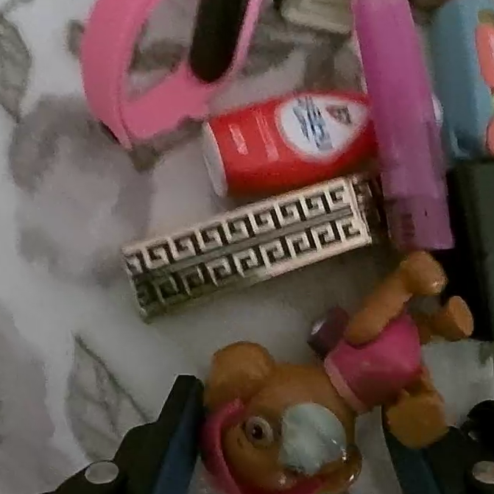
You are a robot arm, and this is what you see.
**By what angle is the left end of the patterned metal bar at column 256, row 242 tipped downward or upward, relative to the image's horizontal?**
down by 18°

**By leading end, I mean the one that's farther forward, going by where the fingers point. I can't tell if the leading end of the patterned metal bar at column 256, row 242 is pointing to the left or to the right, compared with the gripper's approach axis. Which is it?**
right

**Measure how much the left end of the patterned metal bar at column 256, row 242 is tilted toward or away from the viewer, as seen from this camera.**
toward by 10°

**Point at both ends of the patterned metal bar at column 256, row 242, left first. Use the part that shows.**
column 131, row 285 and column 383, row 201

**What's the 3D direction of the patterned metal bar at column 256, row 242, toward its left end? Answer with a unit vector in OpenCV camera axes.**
x=-0.94, y=0.31, z=-0.13

